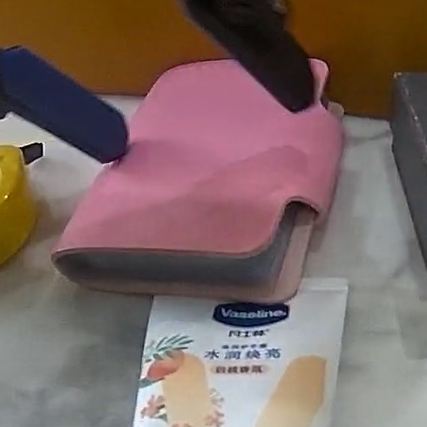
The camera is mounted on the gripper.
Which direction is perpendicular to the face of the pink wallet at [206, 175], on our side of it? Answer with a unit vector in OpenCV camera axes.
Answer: x=-0.21, y=-0.73, z=-0.65
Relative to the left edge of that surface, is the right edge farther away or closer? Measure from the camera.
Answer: Closer
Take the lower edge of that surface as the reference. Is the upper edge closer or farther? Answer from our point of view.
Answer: Farther
